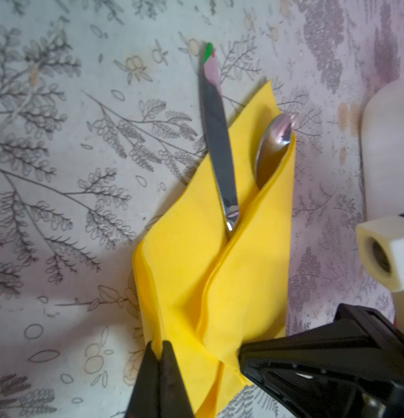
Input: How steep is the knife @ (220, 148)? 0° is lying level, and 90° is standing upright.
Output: 3 deg.
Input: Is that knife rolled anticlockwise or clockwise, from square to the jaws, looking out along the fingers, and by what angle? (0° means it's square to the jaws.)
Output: 13 deg anticlockwise.
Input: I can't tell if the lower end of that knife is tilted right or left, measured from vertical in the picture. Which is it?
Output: Right.
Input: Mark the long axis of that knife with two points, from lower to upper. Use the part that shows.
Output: (234, 237) and (202, 45)
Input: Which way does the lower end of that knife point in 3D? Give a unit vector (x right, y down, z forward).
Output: (0.19, 0.97, 0.16)
